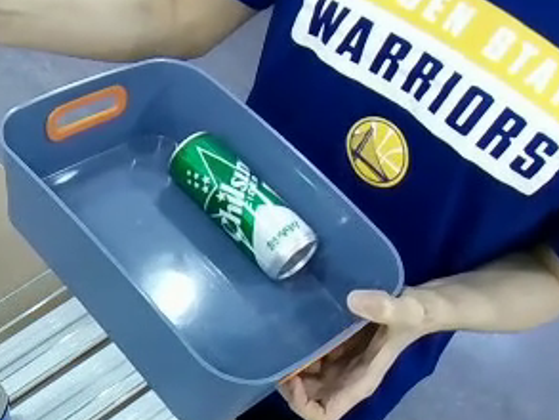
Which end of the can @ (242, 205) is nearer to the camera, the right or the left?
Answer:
Right
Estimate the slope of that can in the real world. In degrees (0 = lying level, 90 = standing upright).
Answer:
0 degrees
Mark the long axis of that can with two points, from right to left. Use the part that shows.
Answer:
(303, 267) and (178, 145)
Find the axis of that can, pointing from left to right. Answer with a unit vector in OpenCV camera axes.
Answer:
(0.67, 0.66, -0.35)
